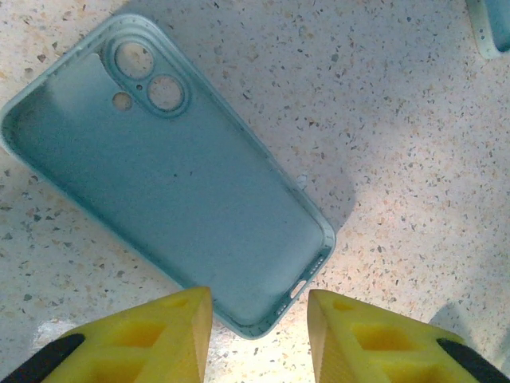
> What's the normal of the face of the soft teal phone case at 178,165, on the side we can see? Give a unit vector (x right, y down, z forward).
(0.40, 0.08, -0.92)
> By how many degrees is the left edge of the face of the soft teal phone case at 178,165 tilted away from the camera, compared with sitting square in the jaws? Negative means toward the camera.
-24
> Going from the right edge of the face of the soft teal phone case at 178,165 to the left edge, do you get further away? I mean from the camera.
No.
